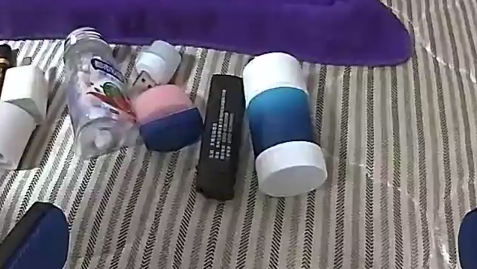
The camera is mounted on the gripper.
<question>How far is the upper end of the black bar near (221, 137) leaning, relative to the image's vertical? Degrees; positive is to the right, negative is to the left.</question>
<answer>6</answer>
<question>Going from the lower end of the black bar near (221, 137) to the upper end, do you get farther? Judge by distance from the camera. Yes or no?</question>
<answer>yes</answer>
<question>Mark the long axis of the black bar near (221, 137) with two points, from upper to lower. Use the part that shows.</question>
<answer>(228, 74) and (215, 200)</answer>
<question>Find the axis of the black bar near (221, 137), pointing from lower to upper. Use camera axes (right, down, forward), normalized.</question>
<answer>(0.08, -0.85, 0.53)</answer>
